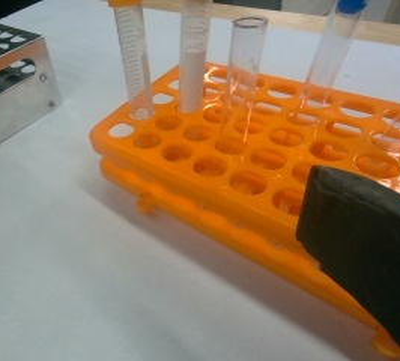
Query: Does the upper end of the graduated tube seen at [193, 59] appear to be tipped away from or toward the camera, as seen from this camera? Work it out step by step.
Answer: Ends: upper [197, 0]; lower [189, 112]
Axis, lower to upper (right, down, forward): [0.08, -0.70, -0.71]
Result: Toward.
